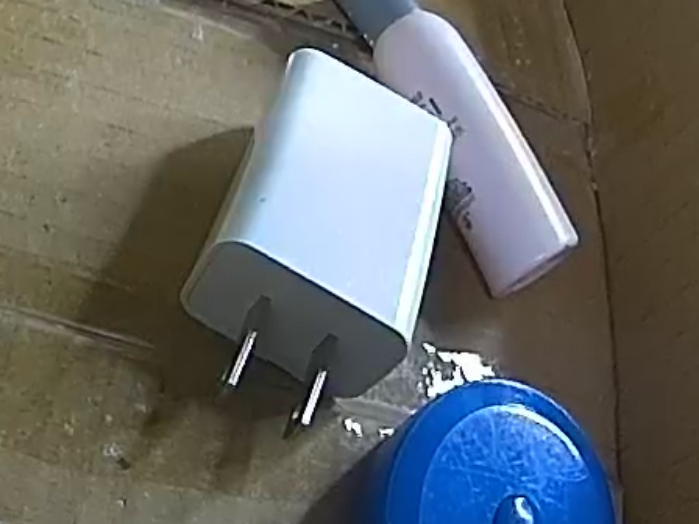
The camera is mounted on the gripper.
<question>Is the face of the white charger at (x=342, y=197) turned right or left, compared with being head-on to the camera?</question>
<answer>right</answer>
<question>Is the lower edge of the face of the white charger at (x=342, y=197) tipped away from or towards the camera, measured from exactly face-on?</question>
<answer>towards</answer>
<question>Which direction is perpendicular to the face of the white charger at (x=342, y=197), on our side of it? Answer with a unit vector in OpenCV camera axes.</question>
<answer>x=0.47, y=-0.49, z=-0.74</answer>
